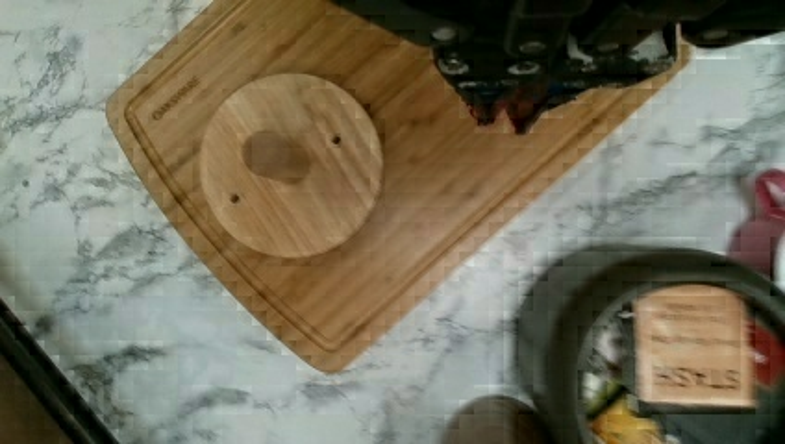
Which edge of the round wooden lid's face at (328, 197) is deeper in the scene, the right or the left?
left
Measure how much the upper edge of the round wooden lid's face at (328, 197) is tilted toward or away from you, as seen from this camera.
away by 4 deg
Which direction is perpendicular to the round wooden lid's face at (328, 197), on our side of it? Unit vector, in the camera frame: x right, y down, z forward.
x=-0.08, y=-0.03, z=-1.00
